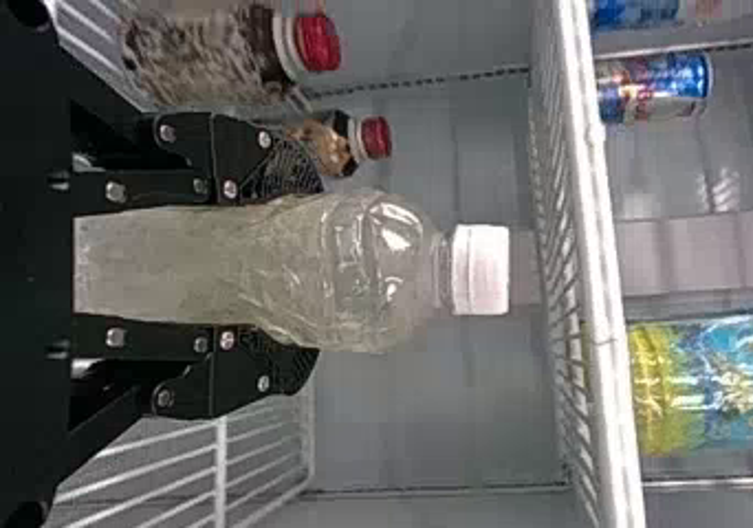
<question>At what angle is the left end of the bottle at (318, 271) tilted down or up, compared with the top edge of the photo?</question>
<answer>up by 2°</answer>
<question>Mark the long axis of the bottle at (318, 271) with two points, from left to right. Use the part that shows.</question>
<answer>(74, 263) and (508, 277)</answer>
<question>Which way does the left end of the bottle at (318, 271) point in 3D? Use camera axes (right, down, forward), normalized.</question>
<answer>x=-1.00, y=-0.04, z=0.05</answer>
